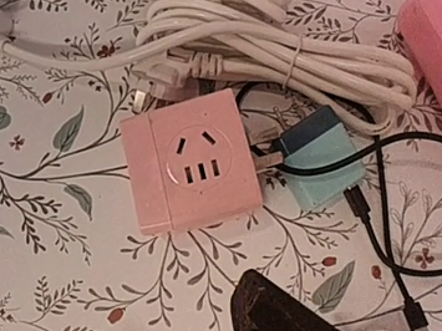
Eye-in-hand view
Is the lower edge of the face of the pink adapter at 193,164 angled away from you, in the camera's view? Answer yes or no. No.
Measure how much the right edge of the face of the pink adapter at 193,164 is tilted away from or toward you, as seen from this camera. Toward by 5°.
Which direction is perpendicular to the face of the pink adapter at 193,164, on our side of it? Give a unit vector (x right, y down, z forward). [-0.03, -0.18, -0.98]
